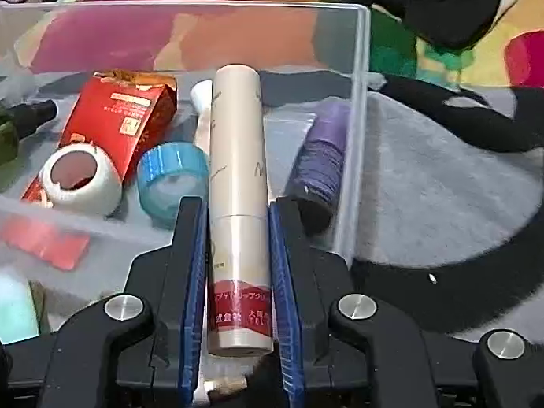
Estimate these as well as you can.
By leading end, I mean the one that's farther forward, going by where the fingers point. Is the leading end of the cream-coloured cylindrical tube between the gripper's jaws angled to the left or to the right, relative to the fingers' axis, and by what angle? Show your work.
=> Ends: upper [238, 64]; lower [237, 356]
Axis, lower to upper (right, down, forward): (-0.04, -0.86, 0.50)
Fingers: (-0.08, -0.46, 0.88)
Result: right by 1°
